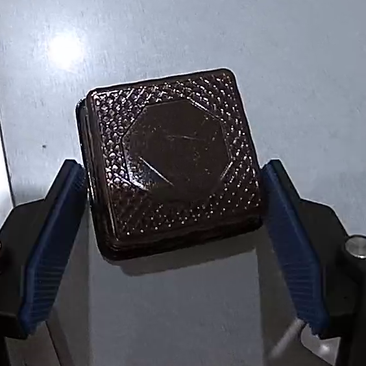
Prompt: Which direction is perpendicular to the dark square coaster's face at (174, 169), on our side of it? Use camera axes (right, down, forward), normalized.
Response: x=0.11, y=-0.14, z=-0.98

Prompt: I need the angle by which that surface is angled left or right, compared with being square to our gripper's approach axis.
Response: 5° right.

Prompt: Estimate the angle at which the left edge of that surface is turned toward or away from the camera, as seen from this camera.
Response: 5° toward.

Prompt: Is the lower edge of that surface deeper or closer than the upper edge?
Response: Closer.

